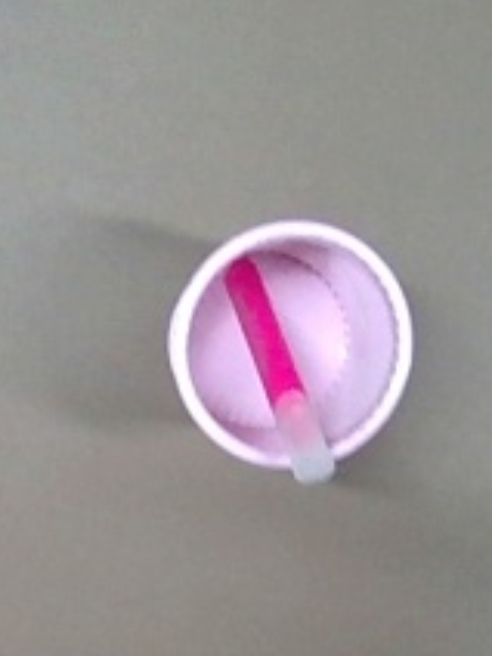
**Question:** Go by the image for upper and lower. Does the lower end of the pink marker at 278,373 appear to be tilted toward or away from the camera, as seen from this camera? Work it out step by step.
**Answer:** Ends: lower 320,482; upper 234,260
Axis, upper to lower (right, down, forward): (0.26, 0.66, -0.70)
Result: Toward.

